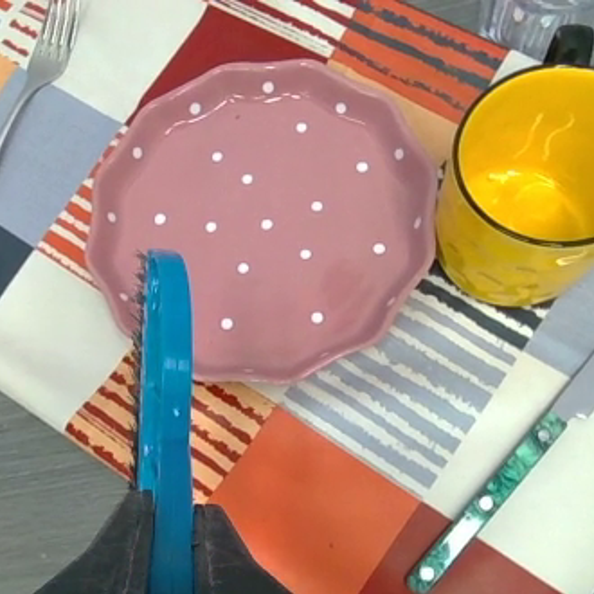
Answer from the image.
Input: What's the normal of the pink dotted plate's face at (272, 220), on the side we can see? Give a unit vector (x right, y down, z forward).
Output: [-0.04, -0.36, -0.93]
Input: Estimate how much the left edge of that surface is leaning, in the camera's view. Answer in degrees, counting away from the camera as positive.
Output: 5
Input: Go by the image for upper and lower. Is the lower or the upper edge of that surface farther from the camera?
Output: Upper.
